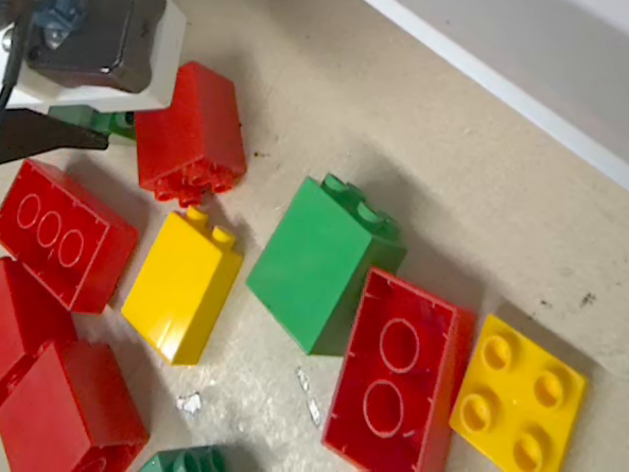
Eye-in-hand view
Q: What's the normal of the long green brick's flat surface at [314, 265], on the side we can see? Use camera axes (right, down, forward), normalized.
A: [-0.46, -0.13, -0.88]
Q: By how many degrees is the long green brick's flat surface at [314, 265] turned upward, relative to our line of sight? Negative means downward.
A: 7
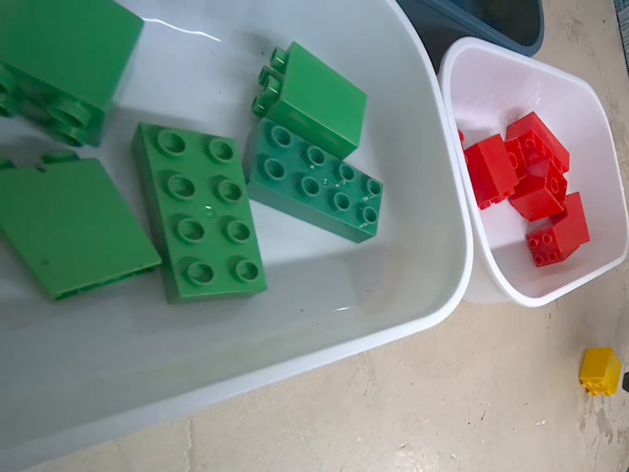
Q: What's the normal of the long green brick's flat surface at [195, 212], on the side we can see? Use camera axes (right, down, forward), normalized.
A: [0.39, -0.28, -0.88]
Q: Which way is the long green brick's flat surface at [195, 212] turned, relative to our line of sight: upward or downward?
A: upward
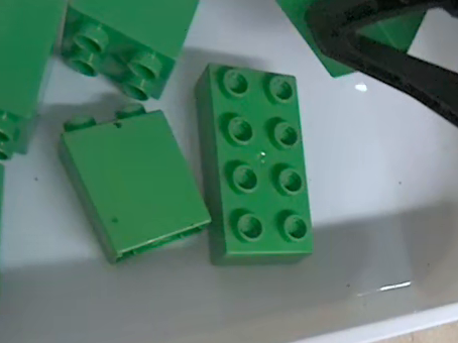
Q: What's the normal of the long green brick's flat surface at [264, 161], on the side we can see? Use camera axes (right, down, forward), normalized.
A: [0.27, -0.32, -0.91]
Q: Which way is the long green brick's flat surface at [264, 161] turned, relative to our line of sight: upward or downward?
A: upward
